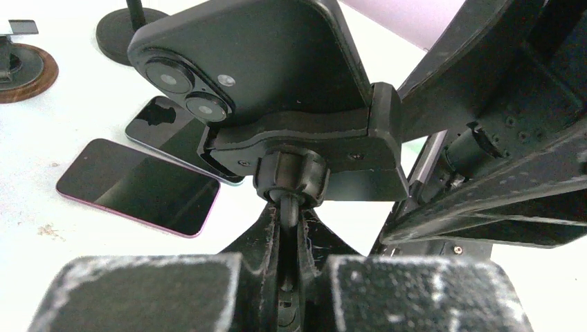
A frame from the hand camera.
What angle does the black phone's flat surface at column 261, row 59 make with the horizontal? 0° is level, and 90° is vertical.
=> 85 deg.
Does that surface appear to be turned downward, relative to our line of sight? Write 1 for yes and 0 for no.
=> 1
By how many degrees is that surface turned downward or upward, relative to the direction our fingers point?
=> Down by 12 deg.
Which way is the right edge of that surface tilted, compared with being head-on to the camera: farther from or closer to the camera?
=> Closer.
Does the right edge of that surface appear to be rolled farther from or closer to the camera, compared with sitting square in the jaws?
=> Closer.
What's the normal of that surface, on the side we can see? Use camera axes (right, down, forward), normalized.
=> x=-0.14, y=0.87, z=-0.46
